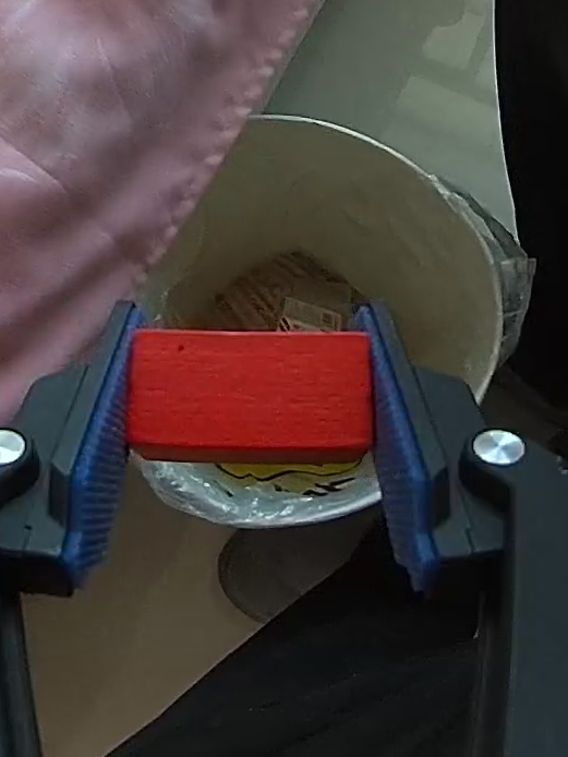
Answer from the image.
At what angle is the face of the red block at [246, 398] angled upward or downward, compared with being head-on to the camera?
upward by 10 degrees
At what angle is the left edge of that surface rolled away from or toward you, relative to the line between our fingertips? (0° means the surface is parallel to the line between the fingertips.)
away from me by 1 degree
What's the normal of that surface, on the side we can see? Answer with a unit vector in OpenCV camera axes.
(0.04, -0.20, -0.98)
